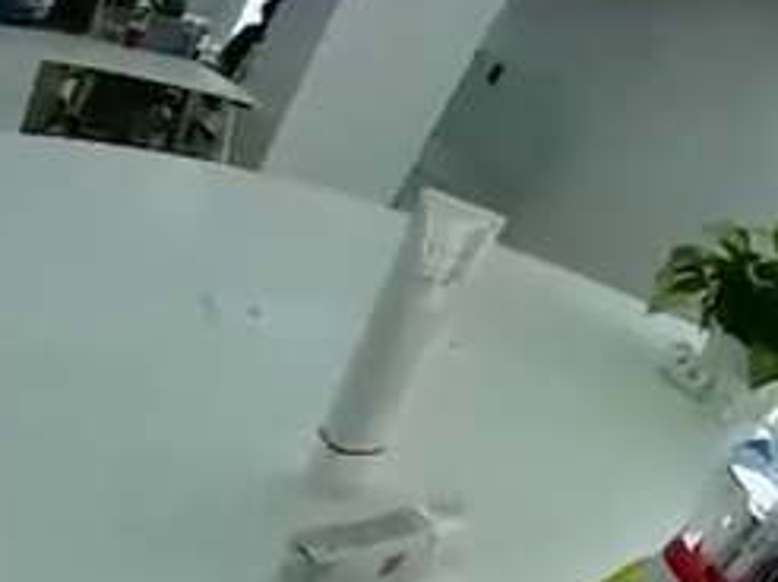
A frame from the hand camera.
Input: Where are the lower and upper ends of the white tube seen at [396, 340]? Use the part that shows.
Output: [333, 483] and [464, 199]
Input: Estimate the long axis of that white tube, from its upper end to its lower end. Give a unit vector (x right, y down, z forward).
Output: x=-0.38, y=0.88, z=0.28
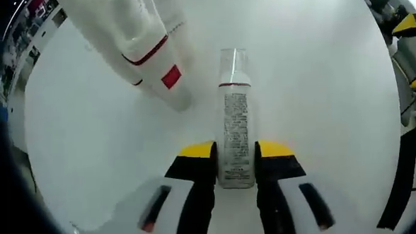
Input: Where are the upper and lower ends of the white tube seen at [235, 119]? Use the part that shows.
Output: [233, 49] and [237, 188]
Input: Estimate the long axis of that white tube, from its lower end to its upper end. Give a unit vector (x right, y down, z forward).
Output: x=0.04, y=-0.96, z=0.27
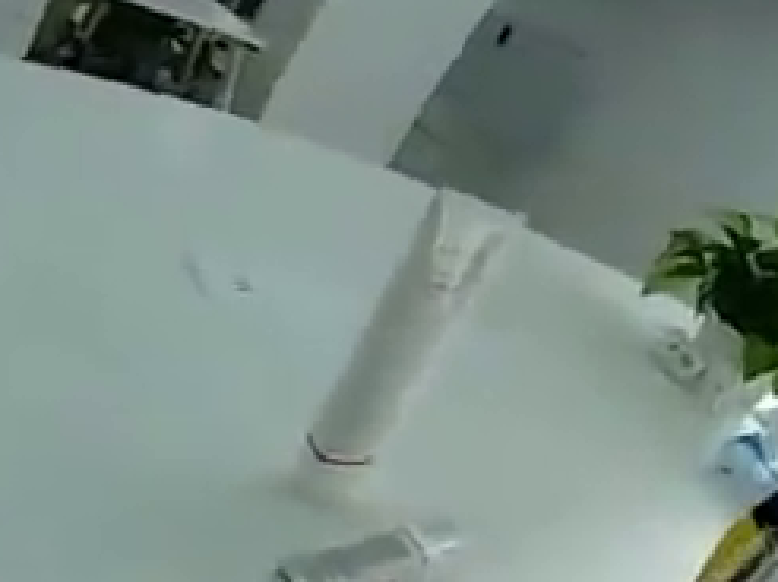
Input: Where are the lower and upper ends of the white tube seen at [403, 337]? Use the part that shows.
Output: [327, 478] and [484, 198]
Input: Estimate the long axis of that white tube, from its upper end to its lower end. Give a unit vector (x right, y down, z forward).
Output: x=-0.44, y=0.83, z=0.33
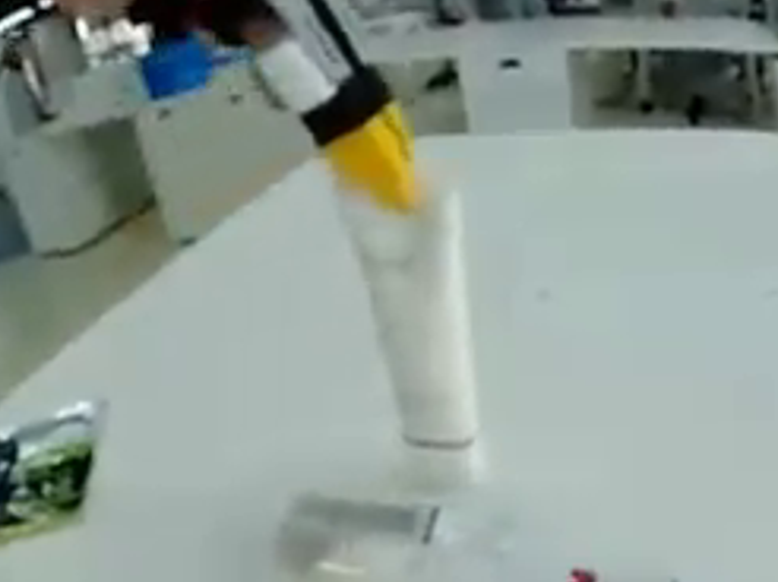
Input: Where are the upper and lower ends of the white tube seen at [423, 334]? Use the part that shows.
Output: [399, 183] and [446, 486]
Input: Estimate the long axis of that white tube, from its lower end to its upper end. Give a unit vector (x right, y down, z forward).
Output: x=-0.16, y=-0.88, z=-0.44
